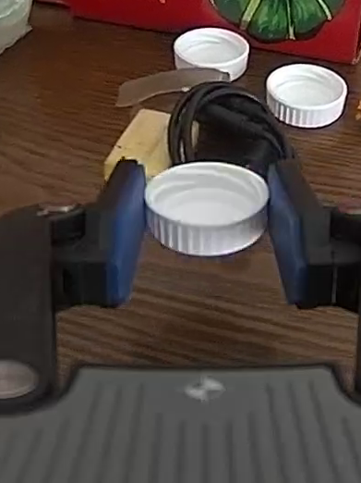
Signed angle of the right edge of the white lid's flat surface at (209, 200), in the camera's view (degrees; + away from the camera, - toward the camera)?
2
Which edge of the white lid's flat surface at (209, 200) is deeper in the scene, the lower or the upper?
Upper.
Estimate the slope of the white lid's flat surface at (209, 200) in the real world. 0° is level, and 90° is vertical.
1 degree.
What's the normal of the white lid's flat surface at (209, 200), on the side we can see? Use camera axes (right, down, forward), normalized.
(0.00, -0.70, -0.71)
